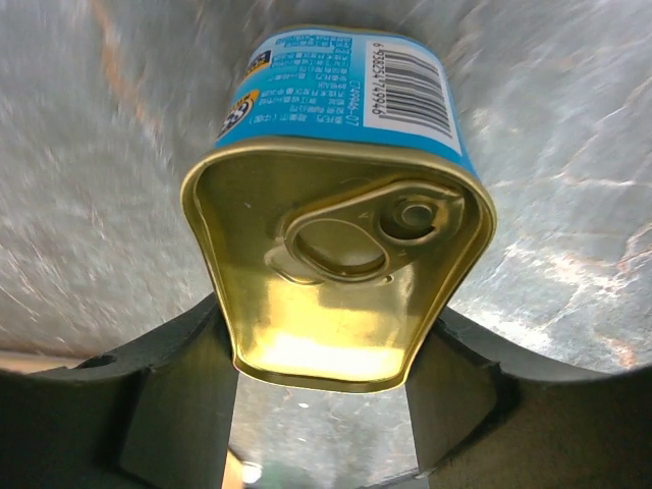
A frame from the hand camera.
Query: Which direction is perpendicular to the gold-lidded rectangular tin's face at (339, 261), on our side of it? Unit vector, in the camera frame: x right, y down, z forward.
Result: [-0.08, 0.71, -0.70]
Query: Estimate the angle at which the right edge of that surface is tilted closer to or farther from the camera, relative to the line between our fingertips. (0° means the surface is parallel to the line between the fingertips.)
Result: Closer to the camera by 5°
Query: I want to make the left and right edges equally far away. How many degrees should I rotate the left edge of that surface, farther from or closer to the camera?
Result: Turn it closer to the camera by 5°
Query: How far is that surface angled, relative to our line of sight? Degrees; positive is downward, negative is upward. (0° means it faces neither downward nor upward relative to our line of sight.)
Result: 48
